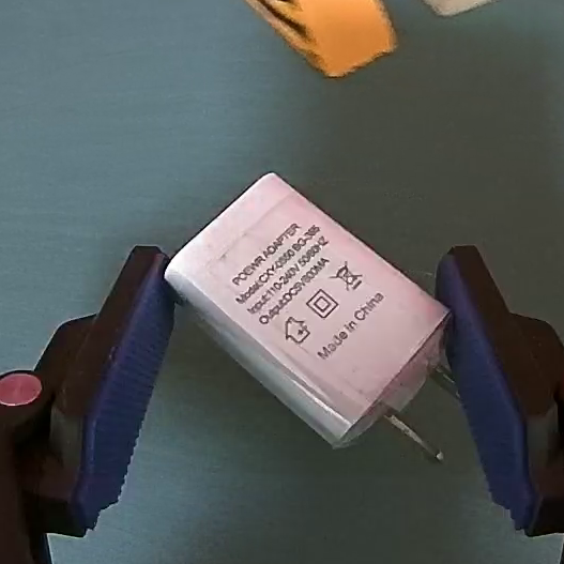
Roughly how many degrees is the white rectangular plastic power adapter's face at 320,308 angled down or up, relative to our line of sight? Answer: 14 deg up
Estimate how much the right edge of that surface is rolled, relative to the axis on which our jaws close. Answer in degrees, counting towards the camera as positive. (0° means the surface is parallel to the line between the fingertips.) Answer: -1
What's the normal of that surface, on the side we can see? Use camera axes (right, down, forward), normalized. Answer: [-0.02, -0.28, -0.96]
